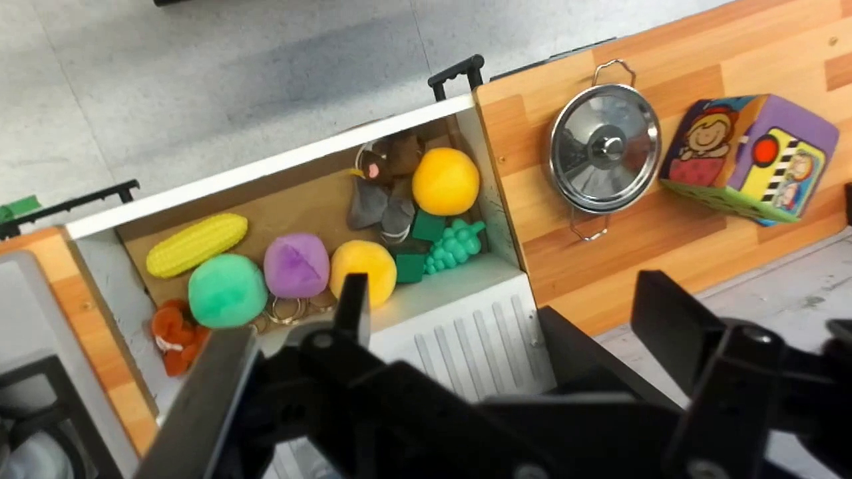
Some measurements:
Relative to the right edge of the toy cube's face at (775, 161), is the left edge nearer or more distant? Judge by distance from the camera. nearer
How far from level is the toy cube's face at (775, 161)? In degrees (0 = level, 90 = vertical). 2 deg
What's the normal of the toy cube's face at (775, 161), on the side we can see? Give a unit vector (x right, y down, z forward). [0.20, 0.18, -0.96]
